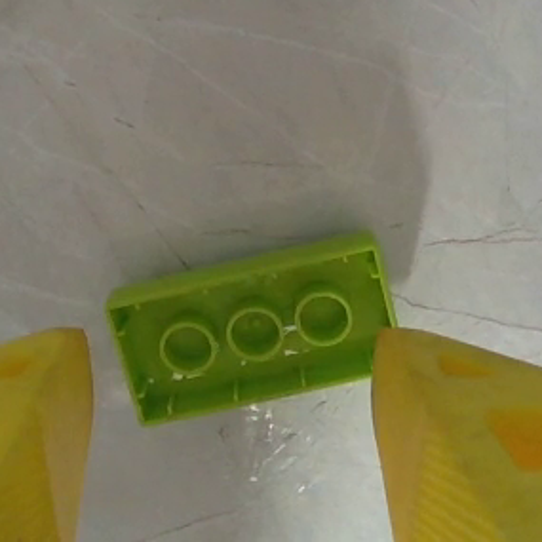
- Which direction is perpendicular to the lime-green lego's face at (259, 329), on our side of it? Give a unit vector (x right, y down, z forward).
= (0.02, 0.37, -0.93)
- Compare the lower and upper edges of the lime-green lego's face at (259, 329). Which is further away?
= Lower.
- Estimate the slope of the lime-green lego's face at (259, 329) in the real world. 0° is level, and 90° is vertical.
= 2°.
